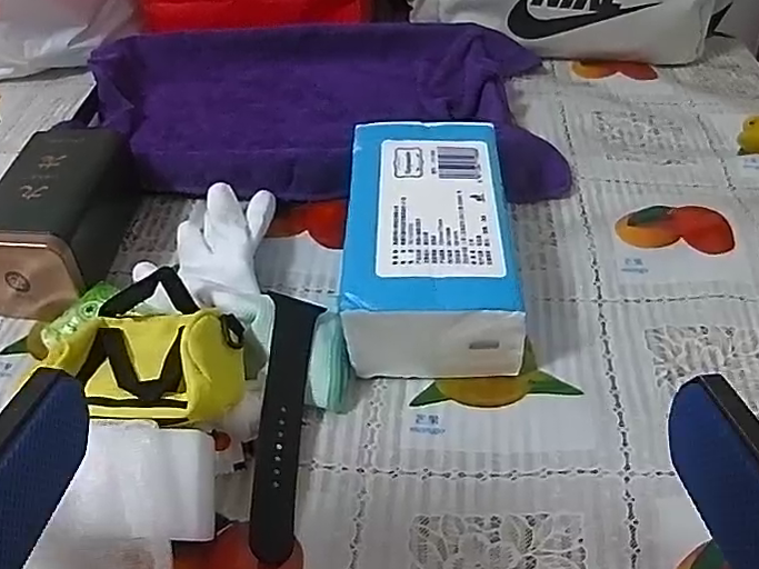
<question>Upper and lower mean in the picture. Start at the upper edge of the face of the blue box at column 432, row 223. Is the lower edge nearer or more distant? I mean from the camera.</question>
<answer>Nearer</answer>
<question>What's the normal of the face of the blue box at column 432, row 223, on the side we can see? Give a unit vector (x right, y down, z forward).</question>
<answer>x=-0.03, y=-0.67, z=-0.74</answer>
